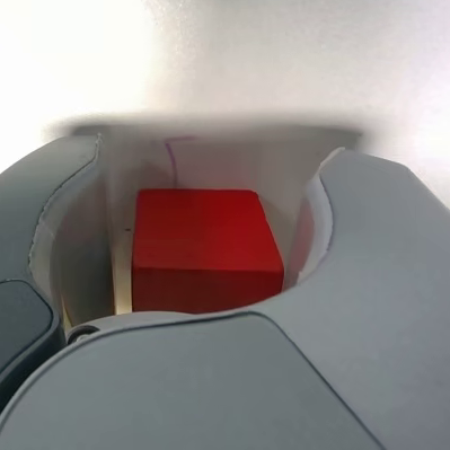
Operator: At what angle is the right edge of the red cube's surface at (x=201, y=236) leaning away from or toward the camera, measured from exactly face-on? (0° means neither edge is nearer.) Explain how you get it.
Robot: Normal (right, down, forward): (0.08, -0.85, -0.53)
Result: 6 degrees away
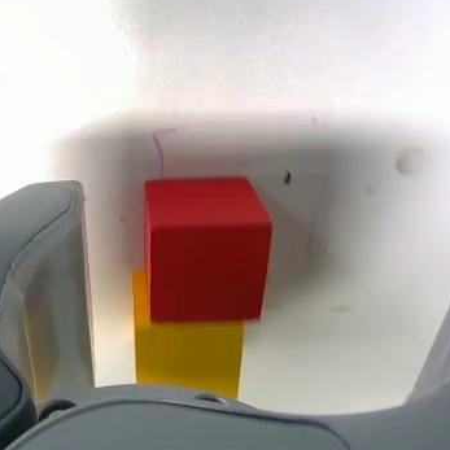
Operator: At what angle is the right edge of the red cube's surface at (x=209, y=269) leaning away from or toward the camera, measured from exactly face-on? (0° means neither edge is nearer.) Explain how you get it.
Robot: Normal (right, down, forward): (0.20, 0.41, -0.89)
Result: 11 degrees away
